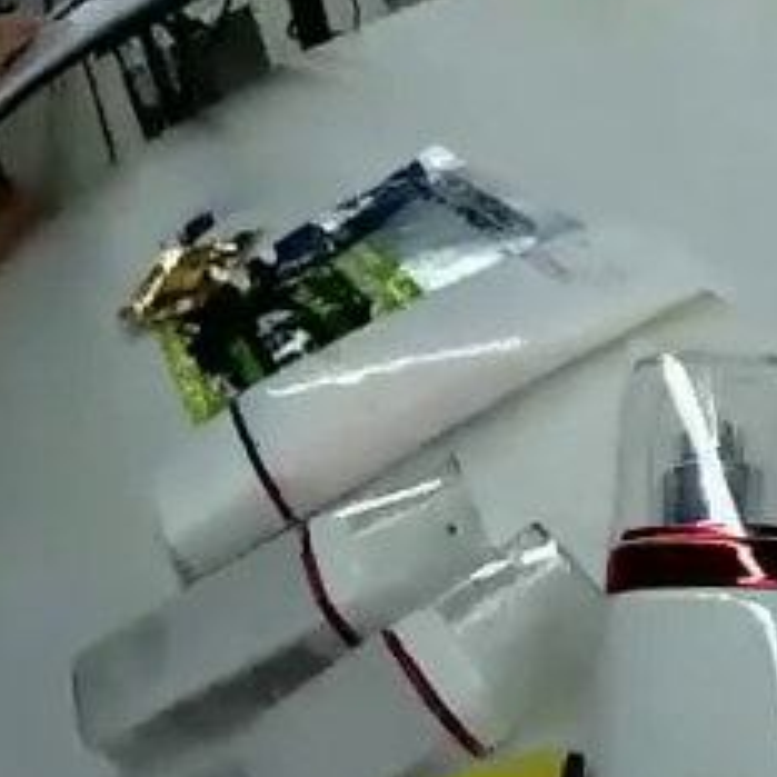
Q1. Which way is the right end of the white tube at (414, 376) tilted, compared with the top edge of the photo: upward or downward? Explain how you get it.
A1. Ends: right (684, 239); left (161, 535)
Result: Upward.

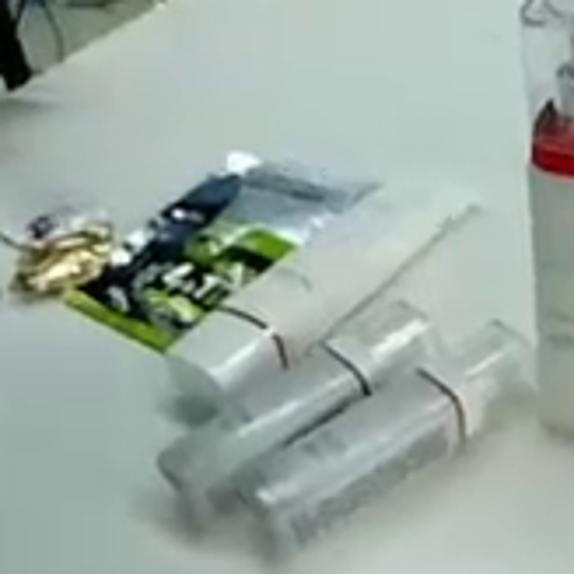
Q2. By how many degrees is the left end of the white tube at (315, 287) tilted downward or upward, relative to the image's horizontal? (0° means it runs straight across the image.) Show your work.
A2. Ends: left (177, 393); right (452, 178)
Result: Downward by 38°.

